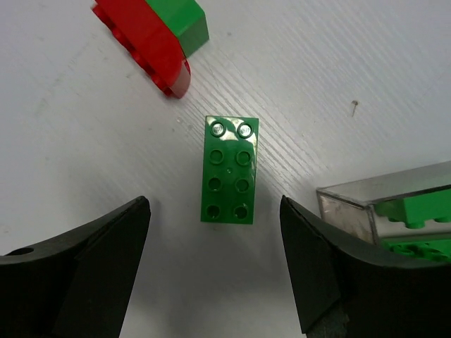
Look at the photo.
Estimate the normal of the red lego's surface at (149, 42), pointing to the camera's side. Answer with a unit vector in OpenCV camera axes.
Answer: (-0.03, 0.07, -1.00)
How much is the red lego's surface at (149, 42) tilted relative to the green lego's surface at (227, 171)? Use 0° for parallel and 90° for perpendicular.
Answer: 2 degrees.
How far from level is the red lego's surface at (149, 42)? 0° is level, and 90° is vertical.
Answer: 2 degrees.
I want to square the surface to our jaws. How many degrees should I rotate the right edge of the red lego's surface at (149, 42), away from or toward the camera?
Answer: Turn it 2 degrees away from the camera.
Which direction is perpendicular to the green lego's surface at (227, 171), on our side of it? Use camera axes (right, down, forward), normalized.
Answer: (-0.01, 0.04, -1.00)
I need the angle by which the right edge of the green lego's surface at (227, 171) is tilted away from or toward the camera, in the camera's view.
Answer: 0 degrees.
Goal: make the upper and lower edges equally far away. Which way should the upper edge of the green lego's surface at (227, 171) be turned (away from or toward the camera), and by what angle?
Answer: Turn it 3 degrees away from the camera.
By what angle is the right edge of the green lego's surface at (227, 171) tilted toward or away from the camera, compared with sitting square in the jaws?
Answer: 1 degree toward.
